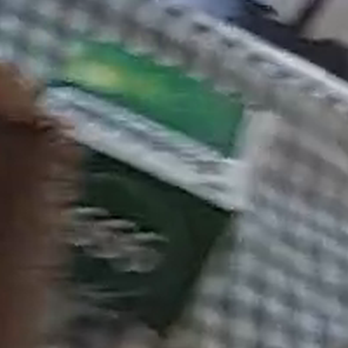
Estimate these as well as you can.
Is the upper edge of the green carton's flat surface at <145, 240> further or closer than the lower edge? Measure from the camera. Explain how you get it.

Normal (right, down, forward): x=-0.19, y=0.51, z=-0.84
Result: Closer

